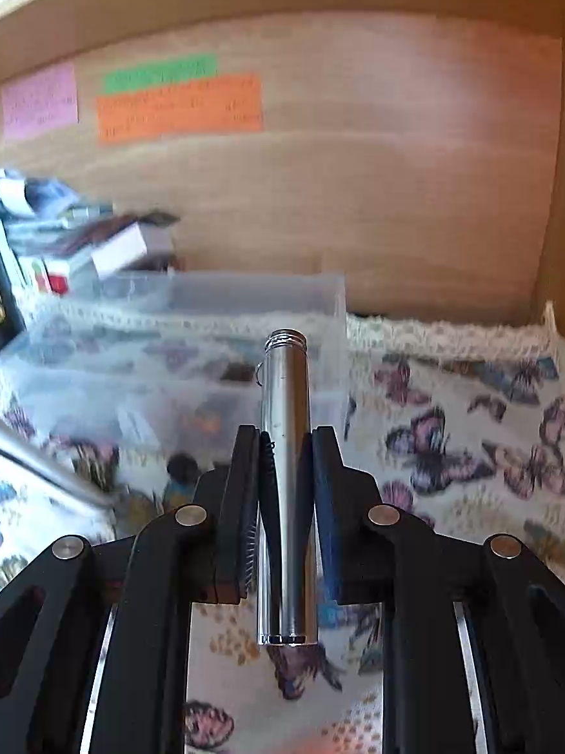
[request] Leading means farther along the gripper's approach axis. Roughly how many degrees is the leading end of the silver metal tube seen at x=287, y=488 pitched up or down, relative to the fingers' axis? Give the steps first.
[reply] Ends: upper x=286, y=329; lower x=286, y=644
Axis, lower to upper (right, down, forward): x=0.01, y=-0.77, z=0.64
Fingers: x=0.00, y=-0.34, z=0.94
Result: 30° up
